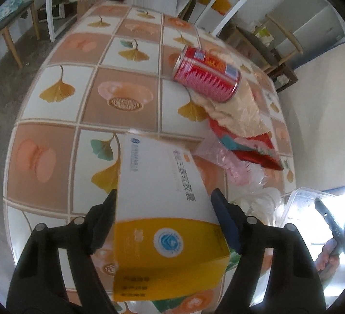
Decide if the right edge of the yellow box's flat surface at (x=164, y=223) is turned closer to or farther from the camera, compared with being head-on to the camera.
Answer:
Farther
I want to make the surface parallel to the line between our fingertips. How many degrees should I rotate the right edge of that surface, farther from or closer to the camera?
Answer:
Turn it 16° closer to the camera
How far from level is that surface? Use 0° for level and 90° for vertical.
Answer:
38°
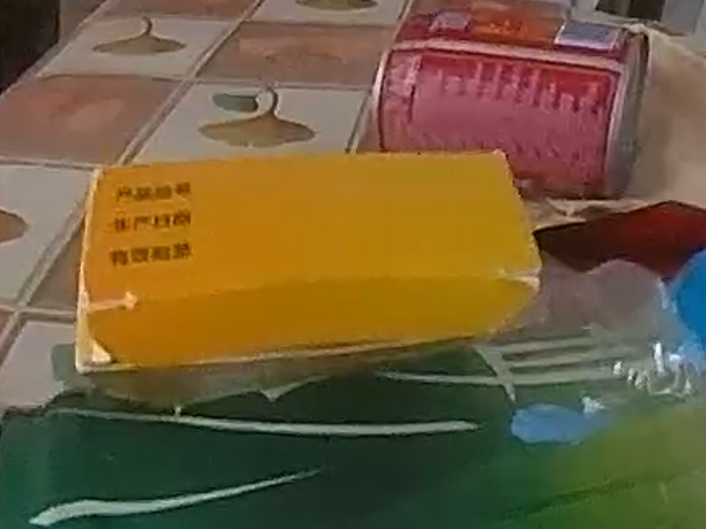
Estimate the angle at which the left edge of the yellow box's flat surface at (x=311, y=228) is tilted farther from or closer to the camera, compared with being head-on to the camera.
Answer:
7° closer
